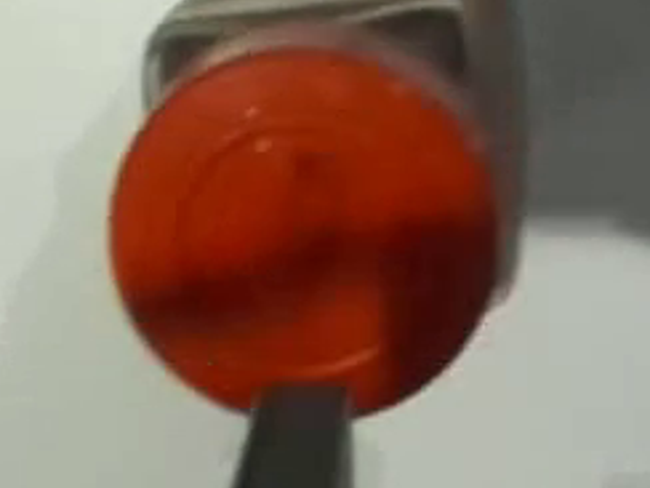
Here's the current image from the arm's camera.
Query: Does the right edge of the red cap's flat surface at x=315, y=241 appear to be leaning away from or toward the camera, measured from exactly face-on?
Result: toward
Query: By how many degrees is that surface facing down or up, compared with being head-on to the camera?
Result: 18° down
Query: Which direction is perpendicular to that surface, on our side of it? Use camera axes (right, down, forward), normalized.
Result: (-0.15, 0.30, -0.94)
